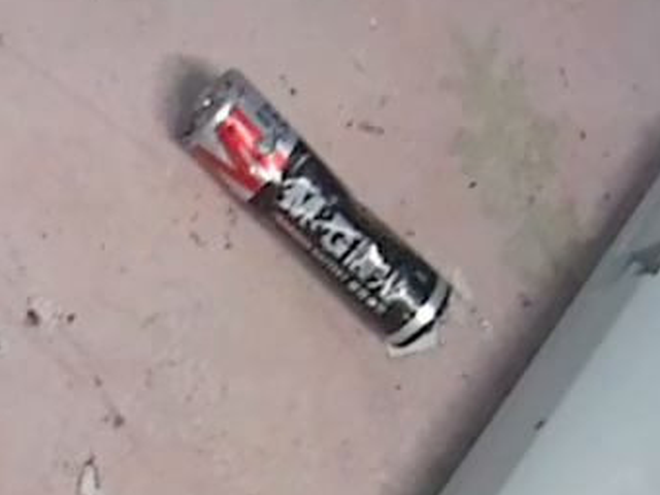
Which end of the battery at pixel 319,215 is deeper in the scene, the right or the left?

the right end

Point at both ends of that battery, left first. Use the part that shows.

198,98 and 440,331

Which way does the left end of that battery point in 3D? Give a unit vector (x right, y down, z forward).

(-0.70, -0.63, -0.34)

